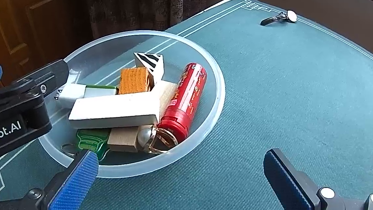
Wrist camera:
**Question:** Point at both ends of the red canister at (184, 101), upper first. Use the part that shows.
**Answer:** (200, 64) and (167, 138)

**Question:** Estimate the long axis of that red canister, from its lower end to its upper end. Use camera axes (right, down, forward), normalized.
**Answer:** [0.32, -0.73, 0.61]

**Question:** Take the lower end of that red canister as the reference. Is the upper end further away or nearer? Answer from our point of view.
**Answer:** further away

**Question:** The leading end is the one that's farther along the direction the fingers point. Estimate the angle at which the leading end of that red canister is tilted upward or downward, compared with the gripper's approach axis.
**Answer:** 32° up

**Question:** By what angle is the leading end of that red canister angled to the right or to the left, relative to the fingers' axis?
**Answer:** 22° right

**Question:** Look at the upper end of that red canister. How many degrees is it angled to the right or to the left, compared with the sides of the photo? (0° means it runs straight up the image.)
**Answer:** 24° right

